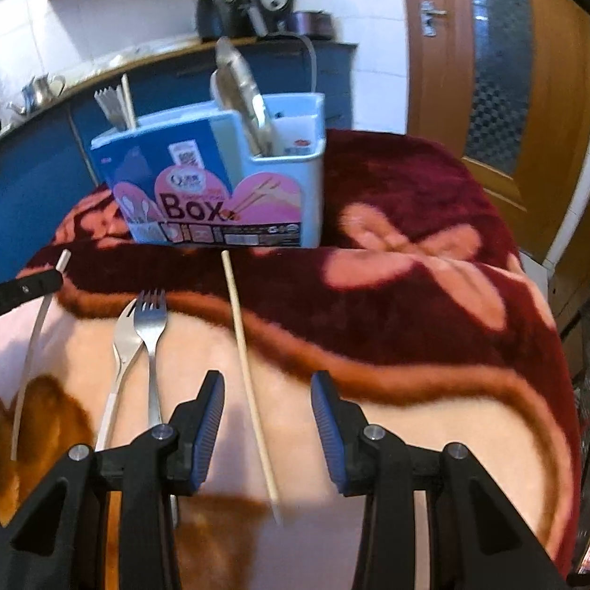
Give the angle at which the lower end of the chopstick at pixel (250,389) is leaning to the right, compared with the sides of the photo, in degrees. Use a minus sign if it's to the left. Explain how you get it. Ends: lower (279,525); upper (225,250)
Result: 11
